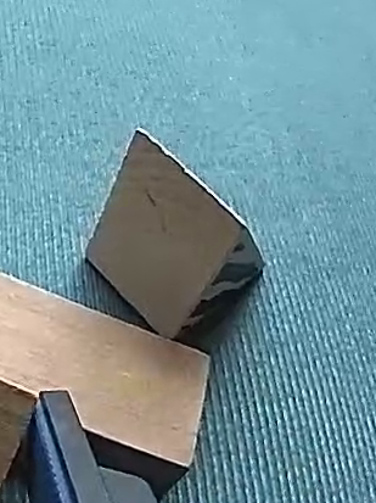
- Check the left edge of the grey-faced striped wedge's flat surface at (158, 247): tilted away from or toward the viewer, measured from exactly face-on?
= away
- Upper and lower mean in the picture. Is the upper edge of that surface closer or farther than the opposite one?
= closer
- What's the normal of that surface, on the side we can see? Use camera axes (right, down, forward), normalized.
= x=-0.61, y=0.39, z=-0.69
